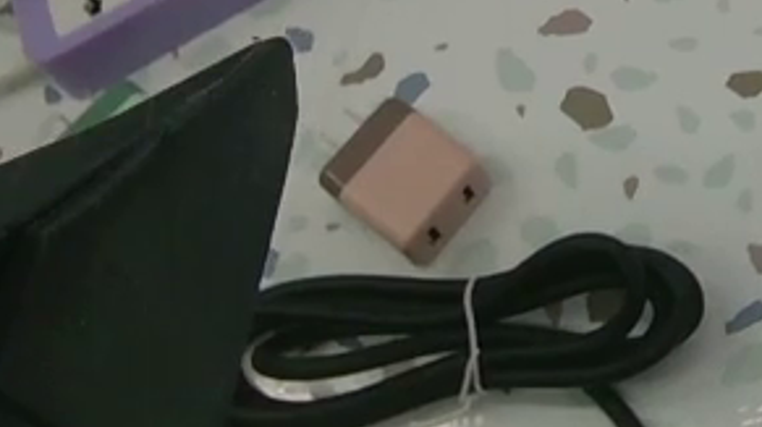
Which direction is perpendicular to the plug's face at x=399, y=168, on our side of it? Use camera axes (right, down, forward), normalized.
(-0.30, -0.34, -0.89)
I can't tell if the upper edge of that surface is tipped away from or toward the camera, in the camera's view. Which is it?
away
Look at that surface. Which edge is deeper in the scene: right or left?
left
